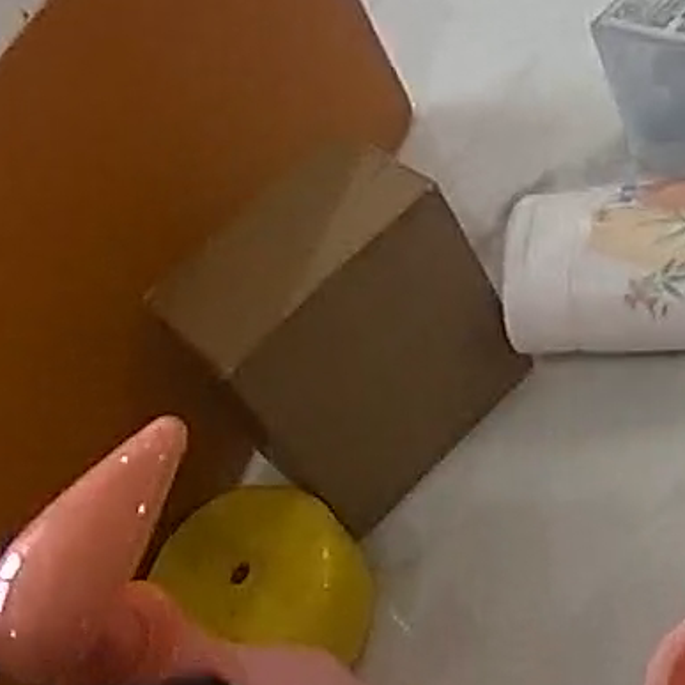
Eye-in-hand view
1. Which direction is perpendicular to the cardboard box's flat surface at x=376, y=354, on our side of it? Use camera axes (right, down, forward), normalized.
(0.48, 0.36, -0.80)
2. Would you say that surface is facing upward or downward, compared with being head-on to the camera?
Down
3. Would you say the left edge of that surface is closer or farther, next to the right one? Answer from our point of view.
Closer
